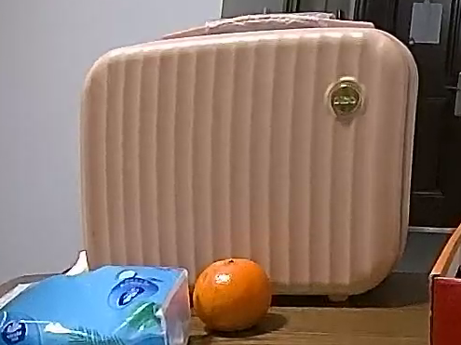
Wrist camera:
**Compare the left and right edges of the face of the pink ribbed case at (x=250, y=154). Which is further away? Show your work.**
Normal (right, down, forward): [-0.33, 0.09, -0.94]
Result: Left

